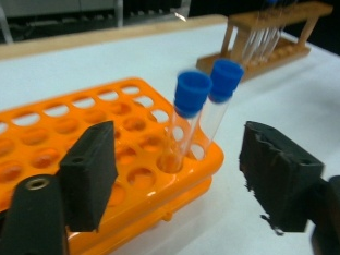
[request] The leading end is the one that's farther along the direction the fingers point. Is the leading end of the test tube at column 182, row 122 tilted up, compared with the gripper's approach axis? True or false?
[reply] false
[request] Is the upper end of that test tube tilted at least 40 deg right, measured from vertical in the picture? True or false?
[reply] false
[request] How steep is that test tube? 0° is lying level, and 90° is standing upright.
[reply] 83 deg
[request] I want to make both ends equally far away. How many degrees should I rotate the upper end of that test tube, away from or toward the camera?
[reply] turn it 49 deg away from the camera
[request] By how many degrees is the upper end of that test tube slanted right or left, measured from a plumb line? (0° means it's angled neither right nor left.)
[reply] 2 deg right
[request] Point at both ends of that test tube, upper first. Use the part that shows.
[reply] column 197, row 71 and column 168, row 172
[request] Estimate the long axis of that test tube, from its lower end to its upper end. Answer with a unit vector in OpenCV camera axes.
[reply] x=0.15, y=-0.65, z=-0.74
